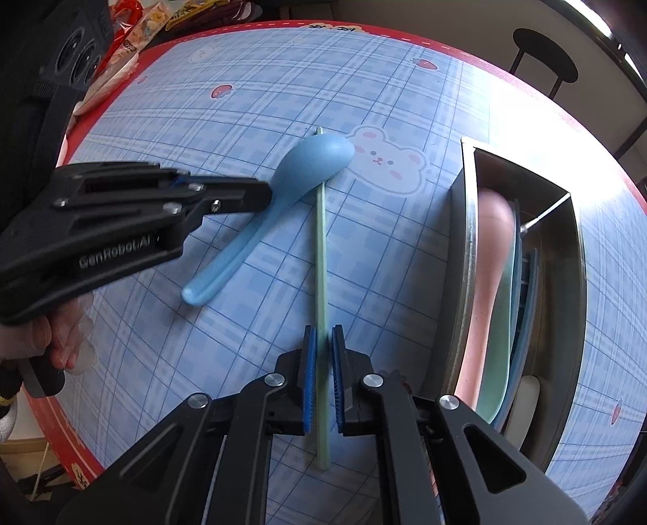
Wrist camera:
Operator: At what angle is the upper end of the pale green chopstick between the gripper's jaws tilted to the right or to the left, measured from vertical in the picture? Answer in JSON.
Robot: {"direction": "left", "degrees": 1}
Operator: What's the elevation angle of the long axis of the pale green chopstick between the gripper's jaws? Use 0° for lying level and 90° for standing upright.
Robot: 1 deg
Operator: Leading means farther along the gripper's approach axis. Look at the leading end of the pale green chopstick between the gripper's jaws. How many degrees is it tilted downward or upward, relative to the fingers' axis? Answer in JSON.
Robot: {"direction": "up", "degrees": 61}
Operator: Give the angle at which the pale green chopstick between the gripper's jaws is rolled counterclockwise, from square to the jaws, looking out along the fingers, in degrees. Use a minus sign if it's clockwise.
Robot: 1
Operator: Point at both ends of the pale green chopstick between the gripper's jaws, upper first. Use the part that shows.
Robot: x=320, y=183 and x=323, y=470
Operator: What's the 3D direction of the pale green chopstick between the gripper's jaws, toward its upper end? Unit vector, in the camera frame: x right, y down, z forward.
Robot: [-0.01, -0.96, 0.26]
